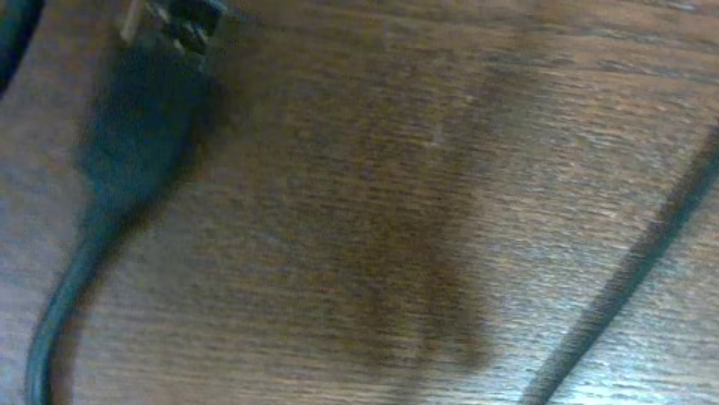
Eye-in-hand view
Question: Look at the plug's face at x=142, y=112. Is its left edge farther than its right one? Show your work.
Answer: Normal (right, down, forward): [-0.14, 0.09, -0.99]
Result: Yes.

